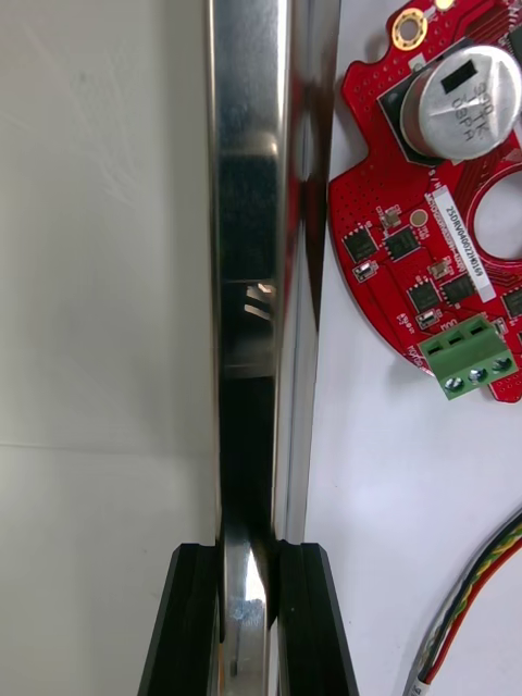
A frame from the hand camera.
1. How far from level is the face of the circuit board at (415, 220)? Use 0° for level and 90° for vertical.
0 degrees
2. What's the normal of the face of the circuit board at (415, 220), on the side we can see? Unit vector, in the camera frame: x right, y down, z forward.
x=0.04, y=0.35, z=-0.93
